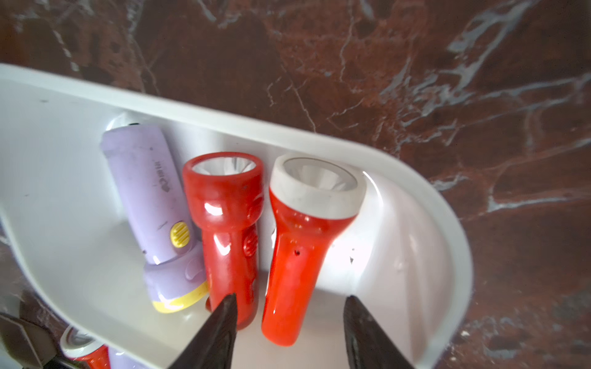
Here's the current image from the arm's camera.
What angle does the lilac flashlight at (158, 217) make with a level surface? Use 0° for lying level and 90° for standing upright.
8°
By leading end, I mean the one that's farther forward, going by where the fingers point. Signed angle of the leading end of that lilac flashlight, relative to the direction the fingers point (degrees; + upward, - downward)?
72
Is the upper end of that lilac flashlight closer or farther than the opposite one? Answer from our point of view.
closer
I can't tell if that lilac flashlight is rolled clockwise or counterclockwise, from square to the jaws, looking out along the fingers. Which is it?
counterclockwise
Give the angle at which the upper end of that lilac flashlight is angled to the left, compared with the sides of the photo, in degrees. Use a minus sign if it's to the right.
16
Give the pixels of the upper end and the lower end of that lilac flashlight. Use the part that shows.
(131, 124) and (185, 308)
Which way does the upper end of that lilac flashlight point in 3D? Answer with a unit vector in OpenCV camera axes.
(-0.20, -0.97, -0.15)
